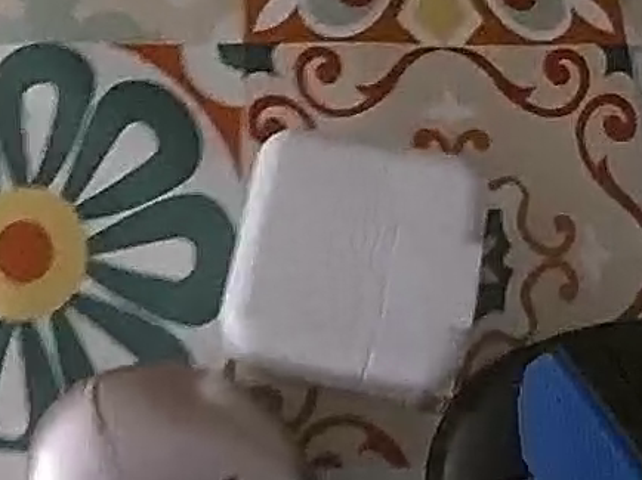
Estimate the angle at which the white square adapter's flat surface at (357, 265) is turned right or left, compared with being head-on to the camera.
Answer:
2 deg right
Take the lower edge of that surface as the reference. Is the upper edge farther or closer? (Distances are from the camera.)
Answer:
Farther
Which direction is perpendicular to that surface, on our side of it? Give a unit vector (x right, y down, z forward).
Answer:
(0.00, -0.26, -0.97)
